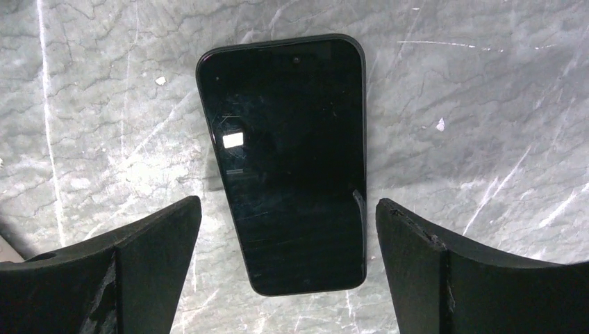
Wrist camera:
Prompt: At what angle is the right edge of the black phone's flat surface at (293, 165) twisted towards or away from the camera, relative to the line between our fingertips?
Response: Away from the camera by 3°

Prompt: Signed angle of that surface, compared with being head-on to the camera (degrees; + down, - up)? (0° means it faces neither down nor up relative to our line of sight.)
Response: 26

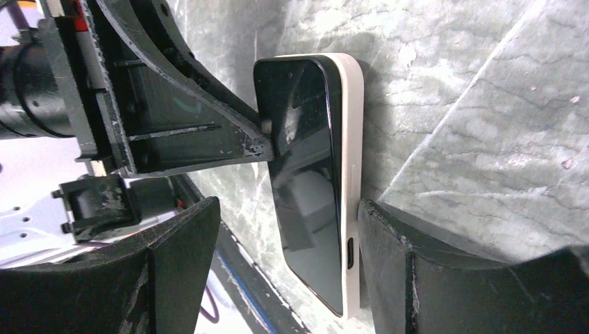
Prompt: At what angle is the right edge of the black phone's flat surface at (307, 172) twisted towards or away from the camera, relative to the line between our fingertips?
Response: Towards the camera by 54°

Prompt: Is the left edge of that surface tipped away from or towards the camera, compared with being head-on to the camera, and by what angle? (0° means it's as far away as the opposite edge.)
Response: Away from the camera by 57°

